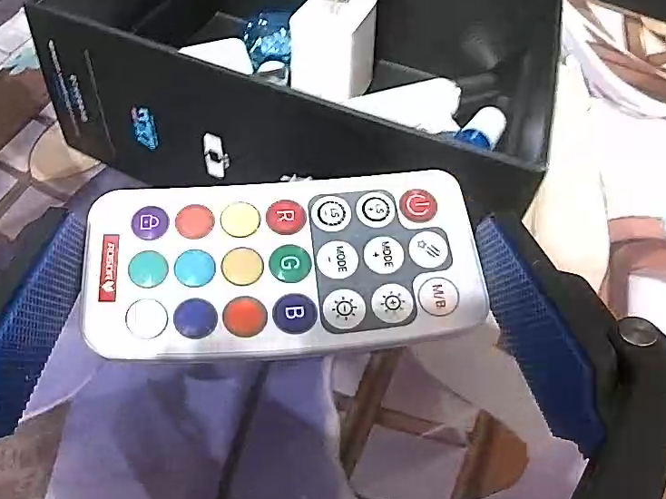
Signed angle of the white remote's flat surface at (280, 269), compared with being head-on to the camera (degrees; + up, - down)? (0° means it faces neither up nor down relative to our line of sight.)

21

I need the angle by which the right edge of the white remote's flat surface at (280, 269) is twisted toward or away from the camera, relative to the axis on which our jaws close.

0 degrees

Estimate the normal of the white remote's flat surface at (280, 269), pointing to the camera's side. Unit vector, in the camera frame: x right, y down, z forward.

(0.08, -0.40, -0.91)

